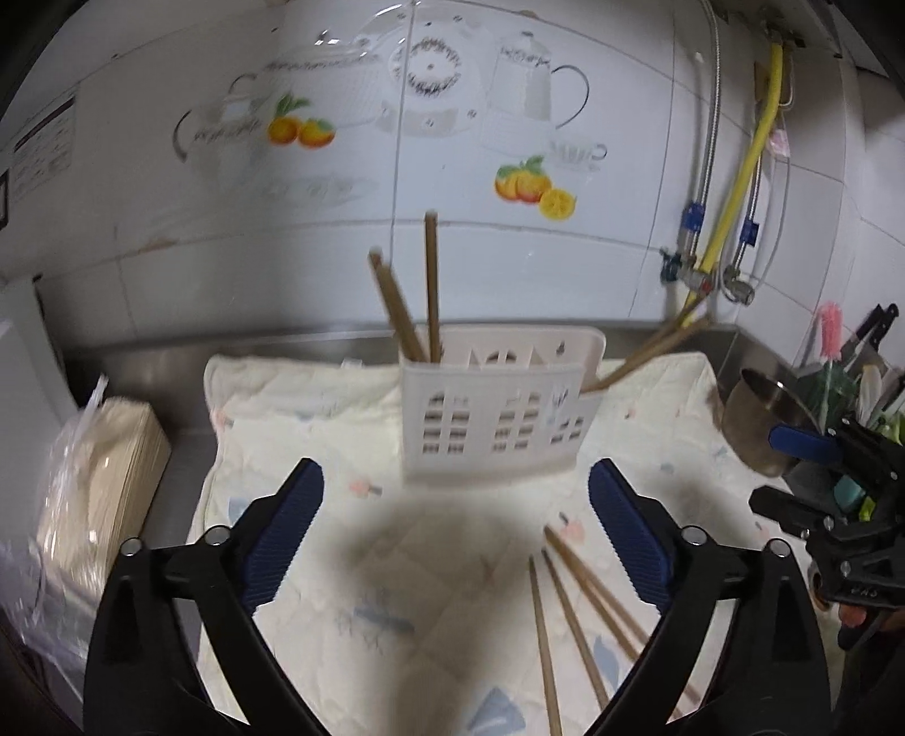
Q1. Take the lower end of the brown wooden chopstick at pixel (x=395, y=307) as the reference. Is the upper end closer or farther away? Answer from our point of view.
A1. Closer

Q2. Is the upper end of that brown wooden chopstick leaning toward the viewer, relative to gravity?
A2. Yes

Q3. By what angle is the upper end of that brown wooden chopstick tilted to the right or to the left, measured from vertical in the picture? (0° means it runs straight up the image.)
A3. 21° left

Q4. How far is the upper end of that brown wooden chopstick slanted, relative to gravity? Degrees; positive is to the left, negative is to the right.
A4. 17

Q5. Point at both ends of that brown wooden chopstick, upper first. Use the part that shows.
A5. (x=374, y=249) and (x=418, y=365)

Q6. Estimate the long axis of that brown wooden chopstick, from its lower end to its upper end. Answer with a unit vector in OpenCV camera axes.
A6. (-0.15, -0.57, -0.81)

